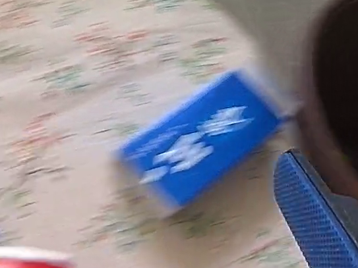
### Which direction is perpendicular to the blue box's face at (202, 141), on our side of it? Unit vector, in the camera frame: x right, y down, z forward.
x=0.08, y=-0.43, z=-0.90

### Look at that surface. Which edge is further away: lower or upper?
upper

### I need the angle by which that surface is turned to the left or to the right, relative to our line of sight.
8 degrees right

